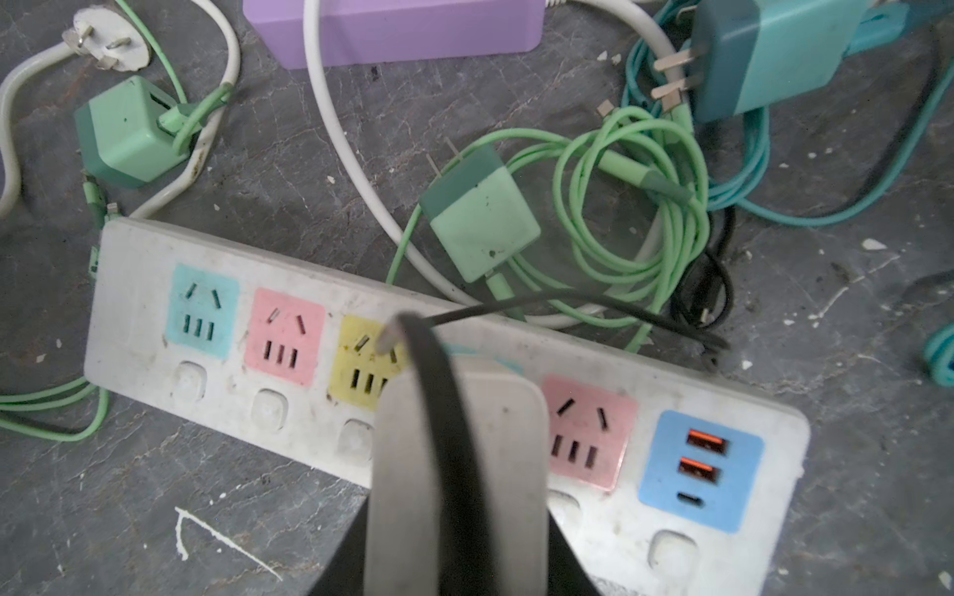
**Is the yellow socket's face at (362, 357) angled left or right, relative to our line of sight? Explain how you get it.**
Normal (right, down, forward): x=-0.12, y=0.04, z=-0.99
Result: left

